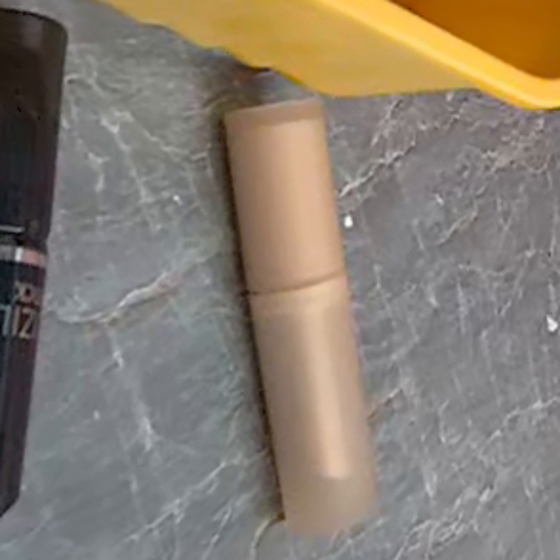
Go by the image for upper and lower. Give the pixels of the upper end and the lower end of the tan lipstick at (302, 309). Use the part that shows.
(271, 95) and (334, 535)
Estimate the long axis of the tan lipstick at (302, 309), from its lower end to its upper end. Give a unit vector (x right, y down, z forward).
x=-0.17, y=-0.98, z=-0.08
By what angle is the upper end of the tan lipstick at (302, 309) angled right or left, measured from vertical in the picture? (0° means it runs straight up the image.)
Left by 8 deg
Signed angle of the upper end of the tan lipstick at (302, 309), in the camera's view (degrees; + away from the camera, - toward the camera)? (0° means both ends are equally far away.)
-6
